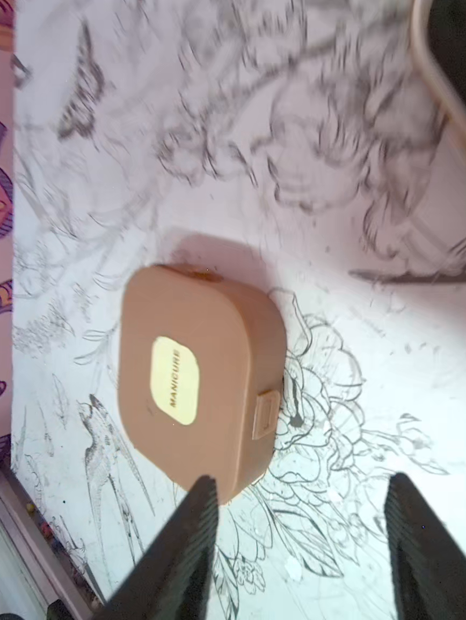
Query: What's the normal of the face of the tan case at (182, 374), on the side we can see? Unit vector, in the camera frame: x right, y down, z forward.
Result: (-0.71, 0.11, -0.70)
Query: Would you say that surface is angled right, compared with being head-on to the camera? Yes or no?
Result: no
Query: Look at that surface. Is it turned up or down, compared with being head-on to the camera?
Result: down
